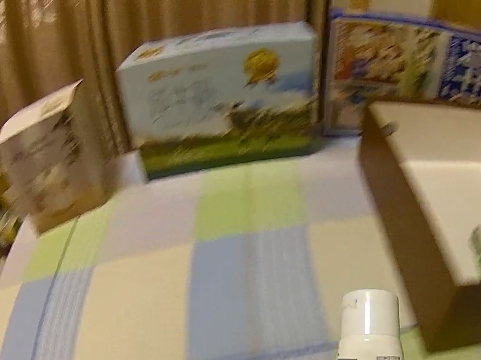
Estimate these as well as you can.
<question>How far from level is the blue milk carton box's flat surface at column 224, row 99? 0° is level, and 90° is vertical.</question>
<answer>89 degrees</answer>
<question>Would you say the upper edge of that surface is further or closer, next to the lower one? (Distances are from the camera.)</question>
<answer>closer</answer>
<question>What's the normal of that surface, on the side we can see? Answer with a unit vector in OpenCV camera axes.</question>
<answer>[0.03, 0.55, -0.83]</answer>
